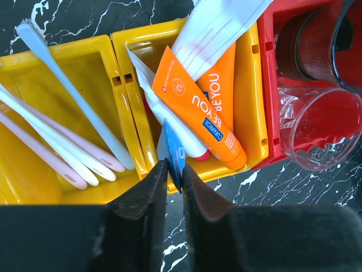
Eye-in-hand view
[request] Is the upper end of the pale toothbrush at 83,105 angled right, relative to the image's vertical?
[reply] No.
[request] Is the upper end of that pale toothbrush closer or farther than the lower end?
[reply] Closer.
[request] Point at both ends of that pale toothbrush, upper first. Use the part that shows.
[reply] 19,23 and 133,169
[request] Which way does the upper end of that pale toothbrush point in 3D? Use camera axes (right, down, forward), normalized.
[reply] x=-0.23, y=-0.61, z=-0.76
